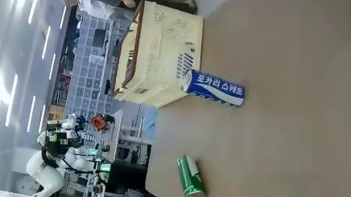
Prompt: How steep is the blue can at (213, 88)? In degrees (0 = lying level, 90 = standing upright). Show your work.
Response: Ends: right (244, 98); left (182, 79)
Axis, left to right (right, down, forward): [0.93, 0.23, 0.29]
Up: [-0.93, -0.20, -0.31]
Result: 88°.

